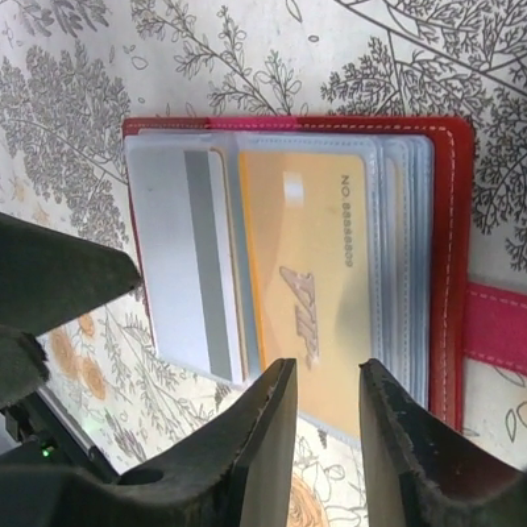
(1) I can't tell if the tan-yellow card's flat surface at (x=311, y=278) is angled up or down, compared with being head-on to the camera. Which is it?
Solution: Down.
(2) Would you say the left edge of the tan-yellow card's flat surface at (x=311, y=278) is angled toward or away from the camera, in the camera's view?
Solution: Away.
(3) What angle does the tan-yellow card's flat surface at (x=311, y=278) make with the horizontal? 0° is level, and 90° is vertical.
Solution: 1 deg.
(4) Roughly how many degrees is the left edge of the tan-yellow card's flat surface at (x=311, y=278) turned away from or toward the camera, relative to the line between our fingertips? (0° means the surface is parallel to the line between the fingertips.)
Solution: 42 deg away.
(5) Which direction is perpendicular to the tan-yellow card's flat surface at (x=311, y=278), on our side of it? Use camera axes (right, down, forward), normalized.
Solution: x=-0.75, y=0.26, z=-0.61
